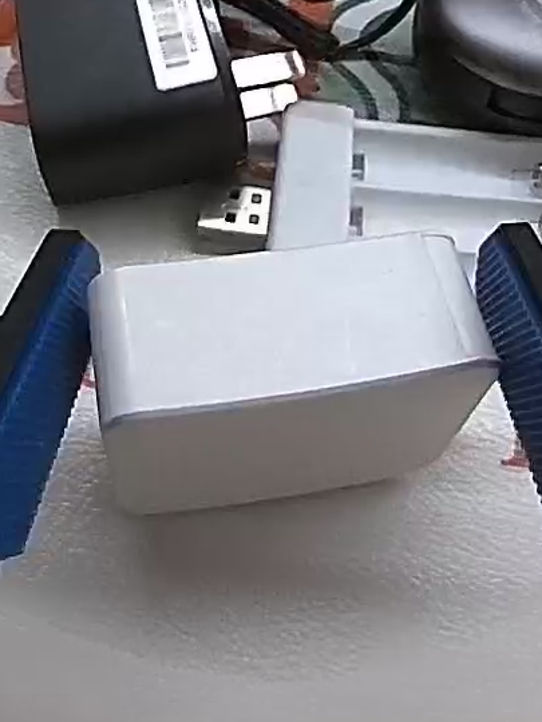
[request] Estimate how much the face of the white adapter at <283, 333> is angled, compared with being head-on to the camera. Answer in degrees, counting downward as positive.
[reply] -26
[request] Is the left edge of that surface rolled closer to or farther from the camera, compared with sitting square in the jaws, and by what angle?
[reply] 4° closer
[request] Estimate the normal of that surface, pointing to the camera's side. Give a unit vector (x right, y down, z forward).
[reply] [0.07, -0.40, -0.91]
